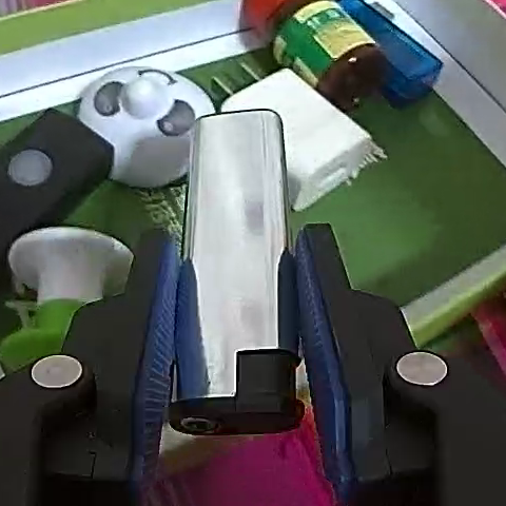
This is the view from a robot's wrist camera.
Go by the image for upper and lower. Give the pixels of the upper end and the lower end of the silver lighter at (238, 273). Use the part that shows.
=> (242, 110) and (234, 435)
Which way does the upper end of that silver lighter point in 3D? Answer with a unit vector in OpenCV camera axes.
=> [0.00, -0.84, 0.54]
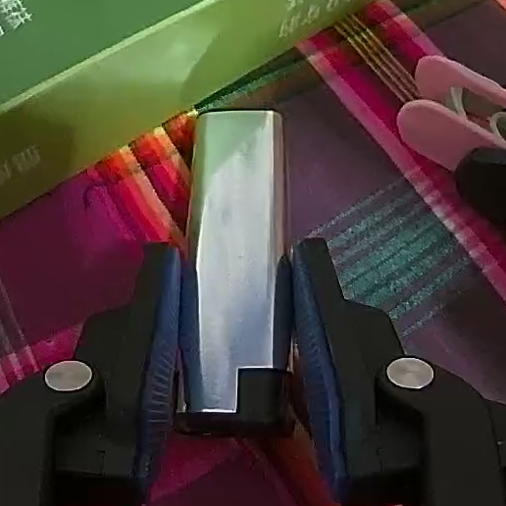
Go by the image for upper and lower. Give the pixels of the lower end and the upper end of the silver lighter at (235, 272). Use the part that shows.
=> (228, 434) and (242, 110)
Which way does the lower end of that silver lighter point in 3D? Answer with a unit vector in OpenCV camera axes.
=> [-0.02, 0.89, -0.46]
